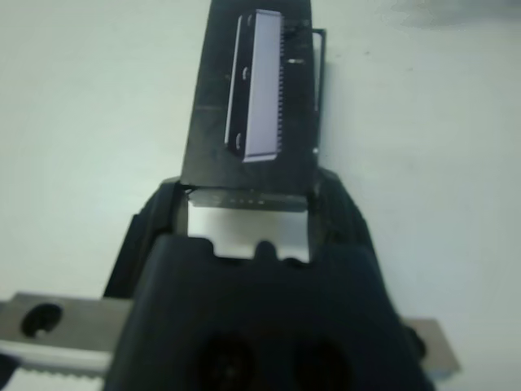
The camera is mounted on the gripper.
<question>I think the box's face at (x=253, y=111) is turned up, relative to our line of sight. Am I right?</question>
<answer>yes</answer>
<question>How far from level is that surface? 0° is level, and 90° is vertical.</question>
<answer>5°</answer>
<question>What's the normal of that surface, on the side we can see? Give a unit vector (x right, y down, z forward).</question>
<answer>[0.01, -0.31, -0.95]</answer>
